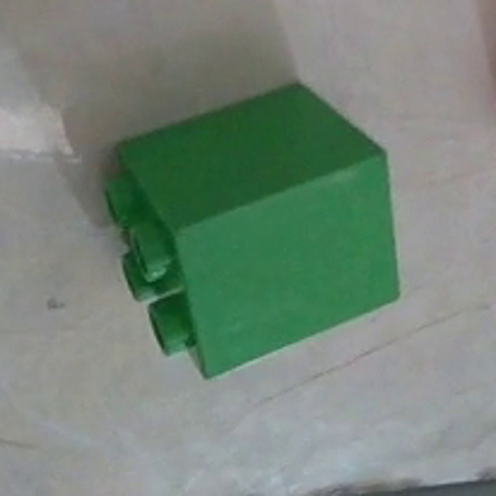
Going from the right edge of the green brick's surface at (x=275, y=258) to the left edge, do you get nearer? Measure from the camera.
yes

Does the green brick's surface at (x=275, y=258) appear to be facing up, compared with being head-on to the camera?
no

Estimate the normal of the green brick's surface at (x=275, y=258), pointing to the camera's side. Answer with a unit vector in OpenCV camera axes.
(0.41, 0.49, -0.77)

